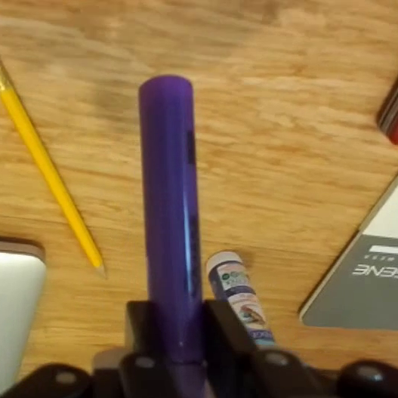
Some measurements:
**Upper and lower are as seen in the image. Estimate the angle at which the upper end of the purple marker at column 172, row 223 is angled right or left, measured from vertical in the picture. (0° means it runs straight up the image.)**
Left by 2 degrees

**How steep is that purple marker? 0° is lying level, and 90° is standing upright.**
50 degrees

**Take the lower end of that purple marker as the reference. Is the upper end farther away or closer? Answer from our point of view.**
Farther away

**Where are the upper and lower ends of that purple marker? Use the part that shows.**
column 166, row 75 and column 178, row 364

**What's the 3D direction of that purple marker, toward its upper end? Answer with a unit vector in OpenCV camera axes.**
[-0.06, -0.98, 0.19]

